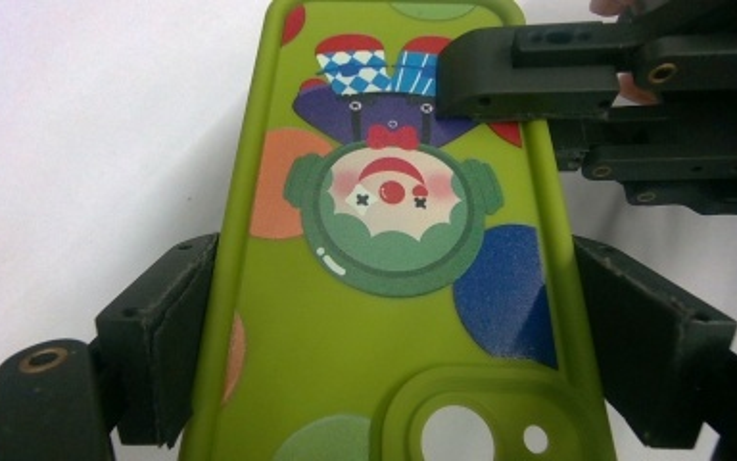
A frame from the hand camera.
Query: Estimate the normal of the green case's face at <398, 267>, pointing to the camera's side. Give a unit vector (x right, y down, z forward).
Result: [0.02, -0.44, -0.90]
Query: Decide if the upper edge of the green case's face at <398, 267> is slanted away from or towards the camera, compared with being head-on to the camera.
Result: away
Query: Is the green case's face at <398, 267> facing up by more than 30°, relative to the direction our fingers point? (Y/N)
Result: Y
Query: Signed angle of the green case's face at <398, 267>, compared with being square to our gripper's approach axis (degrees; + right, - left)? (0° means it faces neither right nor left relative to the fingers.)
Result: -1
